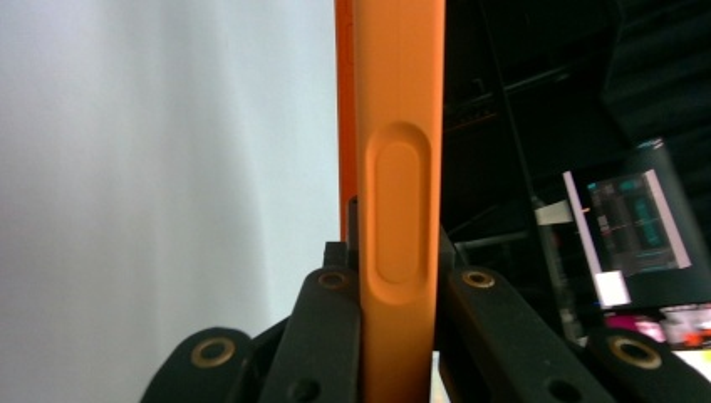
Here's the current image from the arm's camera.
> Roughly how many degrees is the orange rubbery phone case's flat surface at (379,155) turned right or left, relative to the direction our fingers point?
2 degrees left
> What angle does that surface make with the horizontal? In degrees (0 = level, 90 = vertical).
69 degrees
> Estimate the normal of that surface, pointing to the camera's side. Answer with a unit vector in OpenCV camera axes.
[-0.02, 0.25, -0.97]
